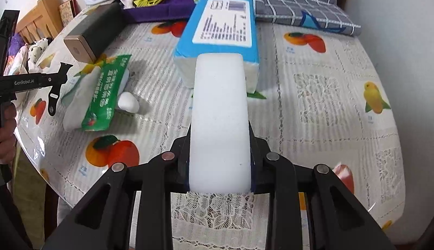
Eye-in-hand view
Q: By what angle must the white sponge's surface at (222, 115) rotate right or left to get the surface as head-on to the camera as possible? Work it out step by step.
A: Normal (right, down, forward): x=-0.06, y=-0.33, z=-0.94
Result: turn it 2° right
